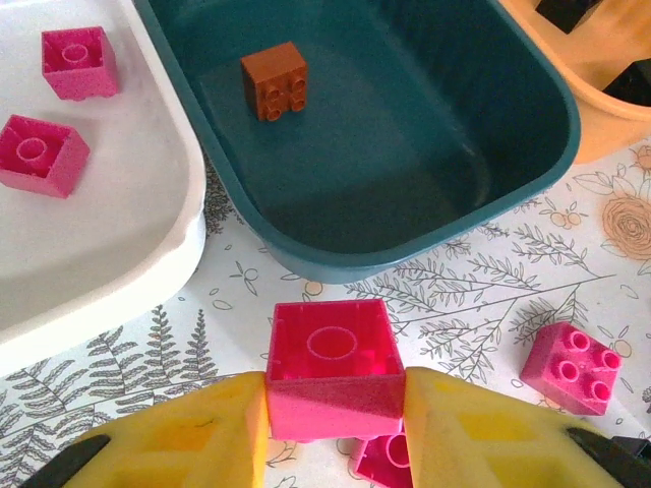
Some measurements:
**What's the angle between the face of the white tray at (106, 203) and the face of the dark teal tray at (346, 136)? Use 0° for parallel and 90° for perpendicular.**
1 degree.

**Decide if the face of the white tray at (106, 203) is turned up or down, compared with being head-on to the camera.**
Up.

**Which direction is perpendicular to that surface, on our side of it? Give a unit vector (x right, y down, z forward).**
x=0.06, y=-0.35, z=-0.93

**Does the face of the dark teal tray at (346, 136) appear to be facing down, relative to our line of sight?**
No.

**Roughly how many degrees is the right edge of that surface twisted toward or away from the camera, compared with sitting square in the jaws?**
Away by 6 degrees.

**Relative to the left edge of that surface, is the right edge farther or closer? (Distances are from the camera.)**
Farther.

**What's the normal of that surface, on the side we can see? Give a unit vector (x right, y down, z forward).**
x=0.08, y=-0.37, z=-0.93

